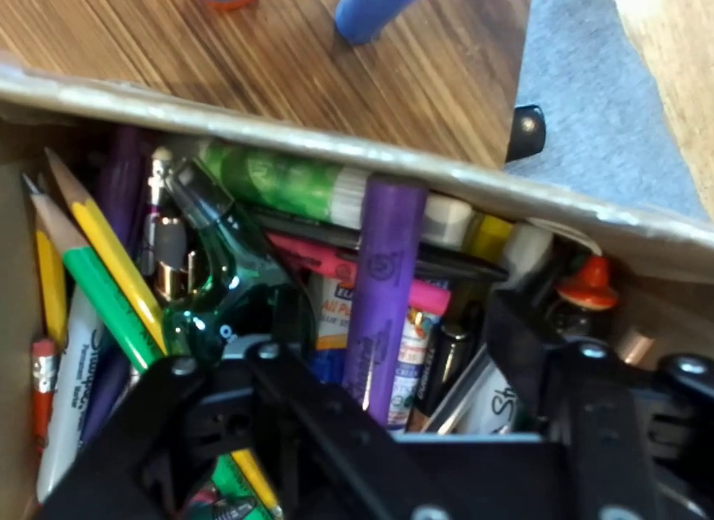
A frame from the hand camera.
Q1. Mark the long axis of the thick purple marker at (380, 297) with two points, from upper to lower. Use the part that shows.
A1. (400, 176) and (360, 421)

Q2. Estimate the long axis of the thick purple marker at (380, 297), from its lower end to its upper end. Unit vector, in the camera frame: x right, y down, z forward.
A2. [0.13, -0.94, -0.31]

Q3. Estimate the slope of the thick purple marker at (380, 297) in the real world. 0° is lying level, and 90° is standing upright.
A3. 2 degrees

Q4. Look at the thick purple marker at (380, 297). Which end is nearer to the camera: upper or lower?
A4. the upper end

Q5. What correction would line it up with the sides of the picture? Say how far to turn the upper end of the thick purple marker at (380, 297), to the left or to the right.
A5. turn it 9 degrees to the left

